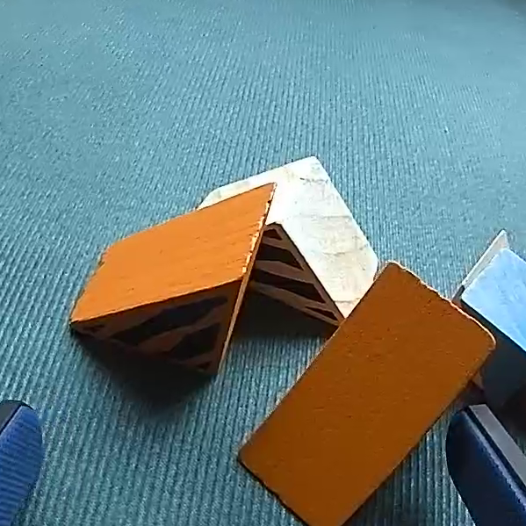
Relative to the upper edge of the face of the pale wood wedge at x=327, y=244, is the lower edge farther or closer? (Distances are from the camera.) closer
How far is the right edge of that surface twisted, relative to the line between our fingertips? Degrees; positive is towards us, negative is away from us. -46
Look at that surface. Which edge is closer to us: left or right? the left edge
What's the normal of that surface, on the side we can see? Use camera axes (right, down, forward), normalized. x=0.76, y=-0.18, z=-0.62
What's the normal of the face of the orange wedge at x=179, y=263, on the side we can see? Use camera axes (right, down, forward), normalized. x=-0.55, y=-0.64, z=-0.54
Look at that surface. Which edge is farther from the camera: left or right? the left edge
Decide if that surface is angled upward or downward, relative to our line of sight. upward
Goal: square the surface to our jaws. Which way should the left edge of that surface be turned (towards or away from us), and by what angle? turn it towards us by 36 deg
